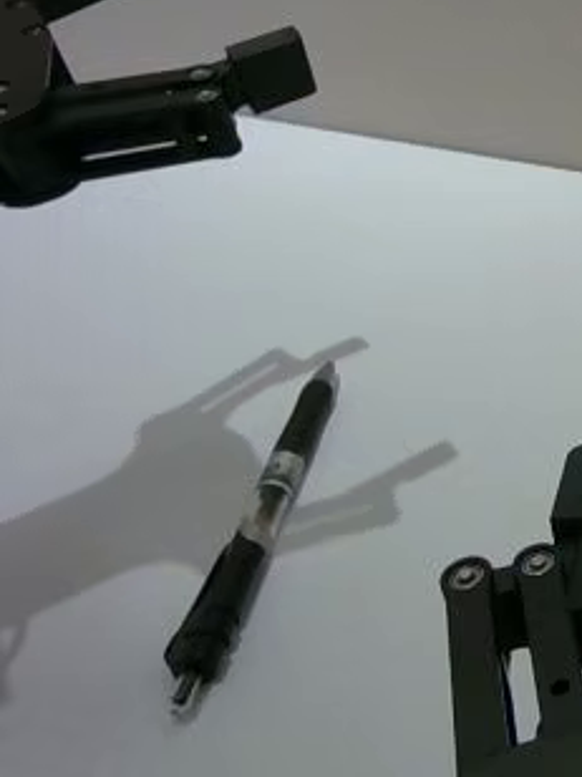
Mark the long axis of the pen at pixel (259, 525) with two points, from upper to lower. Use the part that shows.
(334, 365) and (171, 711)
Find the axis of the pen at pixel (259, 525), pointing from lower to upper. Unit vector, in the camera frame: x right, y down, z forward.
[0.27, -0.61, 0.75]
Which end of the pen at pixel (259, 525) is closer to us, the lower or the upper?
Lower.
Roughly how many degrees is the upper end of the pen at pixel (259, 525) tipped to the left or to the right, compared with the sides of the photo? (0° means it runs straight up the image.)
25° right.
